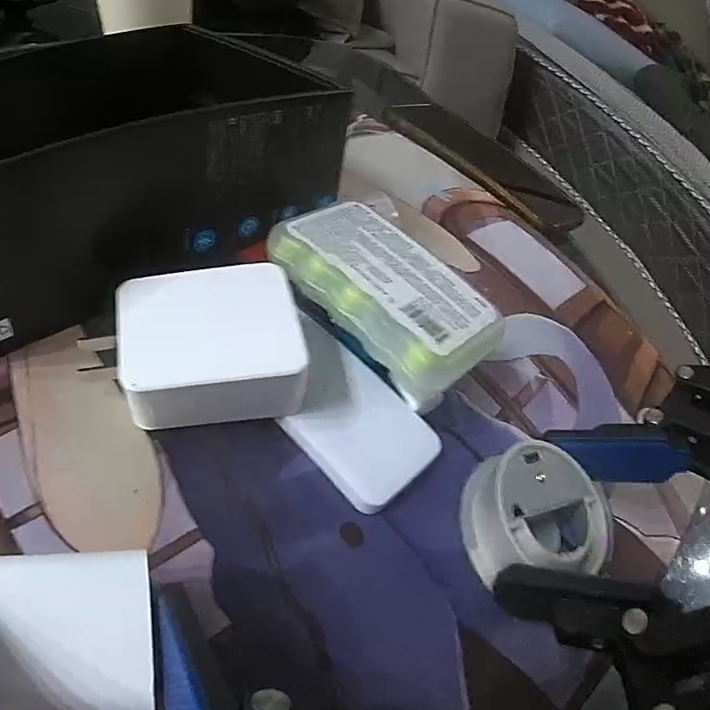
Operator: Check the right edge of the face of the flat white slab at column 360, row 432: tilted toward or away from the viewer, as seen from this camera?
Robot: Away
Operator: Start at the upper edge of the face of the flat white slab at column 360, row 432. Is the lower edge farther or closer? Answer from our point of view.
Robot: Closer
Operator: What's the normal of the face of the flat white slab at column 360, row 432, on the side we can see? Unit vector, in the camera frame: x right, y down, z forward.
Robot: (0.26, -0.64, -0.73)
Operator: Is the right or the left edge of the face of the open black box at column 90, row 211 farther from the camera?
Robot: The right edge
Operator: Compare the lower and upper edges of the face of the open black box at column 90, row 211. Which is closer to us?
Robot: The upper edge
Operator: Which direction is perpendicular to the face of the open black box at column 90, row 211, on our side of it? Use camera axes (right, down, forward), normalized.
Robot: (0.66, 0.65, -0.38)
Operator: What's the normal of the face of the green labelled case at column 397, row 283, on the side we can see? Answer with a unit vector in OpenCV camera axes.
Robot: (0.28, -0.66, -0.69)
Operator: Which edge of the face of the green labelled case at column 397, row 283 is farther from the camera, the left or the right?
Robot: The right edge
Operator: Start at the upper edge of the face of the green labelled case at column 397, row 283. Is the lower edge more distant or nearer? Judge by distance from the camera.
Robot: Nearer
